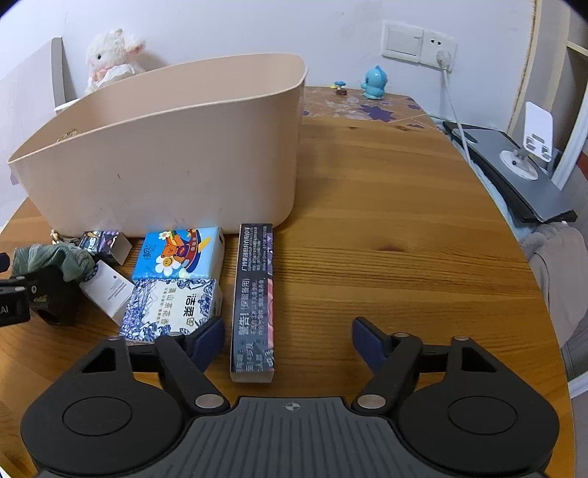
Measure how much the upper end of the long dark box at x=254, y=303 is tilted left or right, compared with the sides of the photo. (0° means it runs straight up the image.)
1° left

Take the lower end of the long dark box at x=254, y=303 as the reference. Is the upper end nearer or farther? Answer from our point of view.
farther

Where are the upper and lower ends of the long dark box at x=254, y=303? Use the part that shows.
x=254, y=223 and x=256, y=383

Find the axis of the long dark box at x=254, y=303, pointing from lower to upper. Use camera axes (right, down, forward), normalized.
[-0.09, -0.73, 0.68]

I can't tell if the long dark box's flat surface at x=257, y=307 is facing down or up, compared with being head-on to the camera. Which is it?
up

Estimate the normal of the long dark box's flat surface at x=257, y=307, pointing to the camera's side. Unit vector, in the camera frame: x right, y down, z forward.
[-0.03, -0.68, -0.73]

